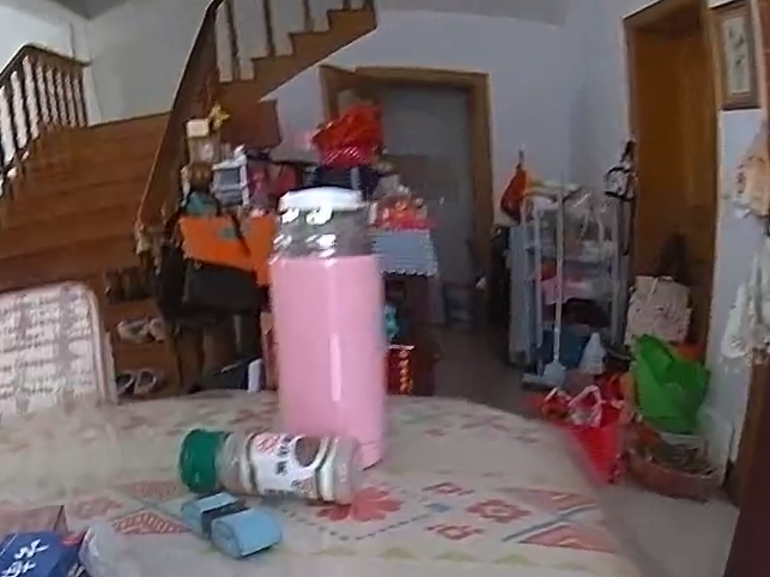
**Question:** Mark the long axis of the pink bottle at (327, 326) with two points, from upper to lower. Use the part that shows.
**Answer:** (318, 188) and (334, 467)

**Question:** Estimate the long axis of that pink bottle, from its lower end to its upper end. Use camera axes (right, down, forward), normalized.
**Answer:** x=-0.01, y=-1.00, z=-0.05

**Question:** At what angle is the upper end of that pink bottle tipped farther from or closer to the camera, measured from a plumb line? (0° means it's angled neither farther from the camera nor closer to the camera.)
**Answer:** 3 deg farther from the camera

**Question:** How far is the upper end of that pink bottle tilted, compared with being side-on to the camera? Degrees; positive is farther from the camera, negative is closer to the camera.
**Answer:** -6

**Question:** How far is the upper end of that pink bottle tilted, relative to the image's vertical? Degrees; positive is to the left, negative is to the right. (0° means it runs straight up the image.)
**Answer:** 3

